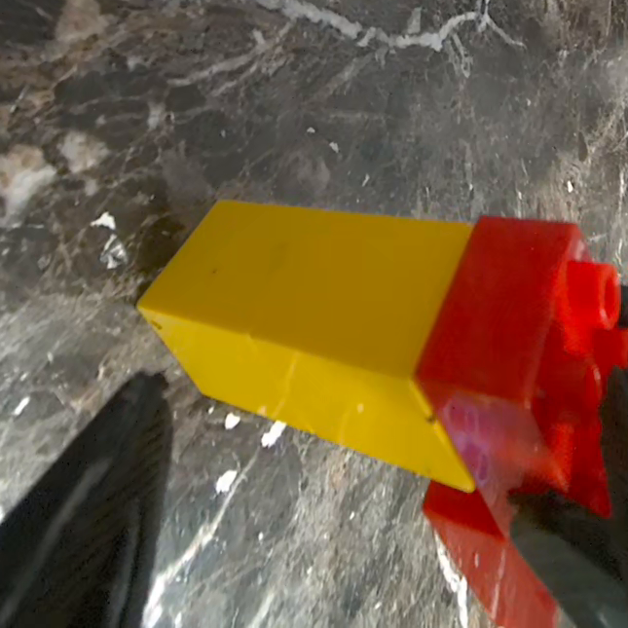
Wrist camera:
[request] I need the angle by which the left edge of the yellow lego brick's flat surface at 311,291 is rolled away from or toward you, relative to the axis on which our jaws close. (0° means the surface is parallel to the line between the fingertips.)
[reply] 27° away
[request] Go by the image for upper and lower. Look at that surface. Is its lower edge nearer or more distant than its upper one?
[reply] nearer
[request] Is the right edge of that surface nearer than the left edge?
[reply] yes
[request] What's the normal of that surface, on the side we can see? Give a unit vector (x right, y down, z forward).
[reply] x=-0.51, y=-0.50, z=-0.70
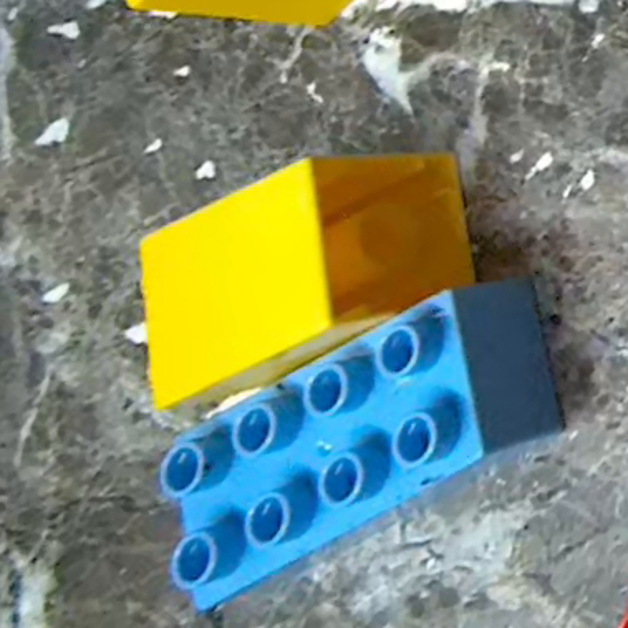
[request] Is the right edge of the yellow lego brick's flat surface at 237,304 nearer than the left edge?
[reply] yes
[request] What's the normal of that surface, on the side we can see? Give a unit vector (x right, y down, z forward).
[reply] x=-0.76, y=0.05, z=-0.65
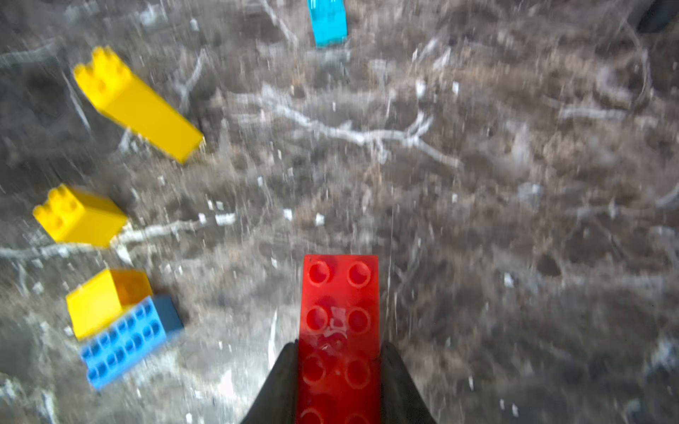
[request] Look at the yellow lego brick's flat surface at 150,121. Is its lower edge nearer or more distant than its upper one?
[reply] more distant
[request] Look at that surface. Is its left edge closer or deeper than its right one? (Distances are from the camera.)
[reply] closer
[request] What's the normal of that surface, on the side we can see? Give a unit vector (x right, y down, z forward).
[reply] x=0.72, y=0.66, z=-0.23
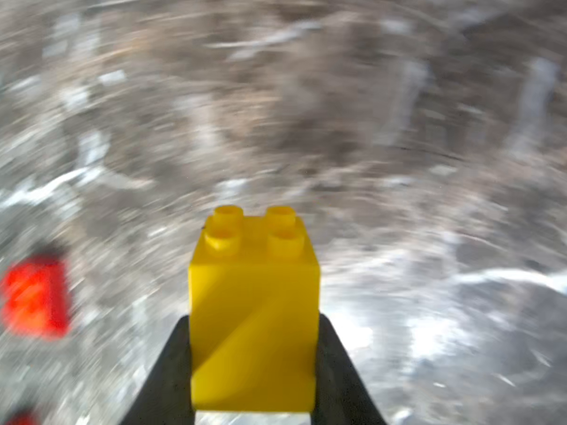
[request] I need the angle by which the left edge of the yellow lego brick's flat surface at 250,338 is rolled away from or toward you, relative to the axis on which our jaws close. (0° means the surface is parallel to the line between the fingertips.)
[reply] 1° away
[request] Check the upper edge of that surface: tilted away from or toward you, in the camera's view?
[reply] toward
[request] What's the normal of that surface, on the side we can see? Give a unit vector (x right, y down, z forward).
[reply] x=0.08, y=0.33, z=-0.94
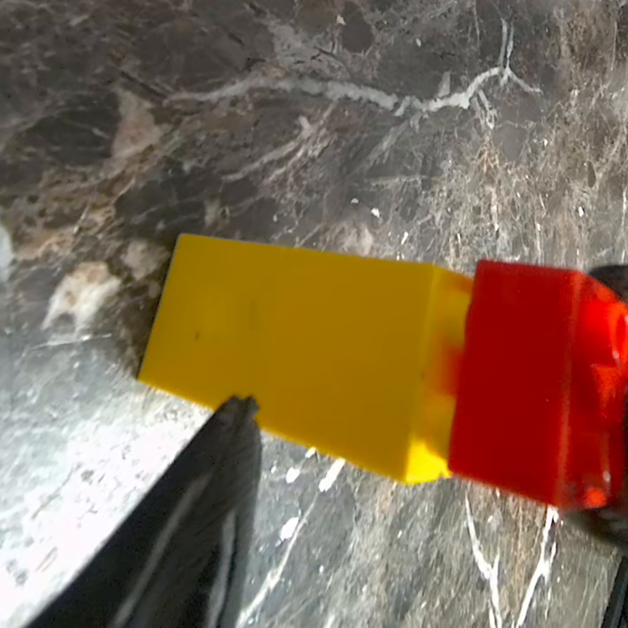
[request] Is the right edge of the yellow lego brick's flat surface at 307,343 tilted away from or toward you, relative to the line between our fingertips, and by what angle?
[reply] 32° toward
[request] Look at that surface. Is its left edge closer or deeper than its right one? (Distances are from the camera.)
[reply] deeper
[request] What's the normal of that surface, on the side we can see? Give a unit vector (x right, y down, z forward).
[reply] x=-0.67, y=-0.08, z=-0.74
